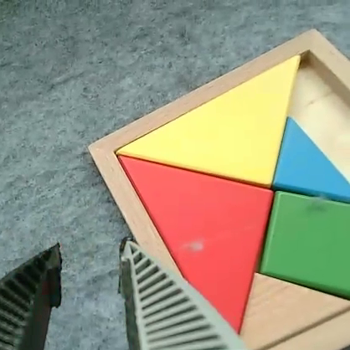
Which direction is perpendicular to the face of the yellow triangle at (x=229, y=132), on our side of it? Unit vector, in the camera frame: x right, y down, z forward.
(-0.03, -0.44, -0.90)

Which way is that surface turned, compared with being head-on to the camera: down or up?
Up.

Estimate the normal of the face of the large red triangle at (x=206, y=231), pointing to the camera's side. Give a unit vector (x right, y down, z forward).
(-0.04, -0.41, -0.91)

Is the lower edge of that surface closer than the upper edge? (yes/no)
Yes.

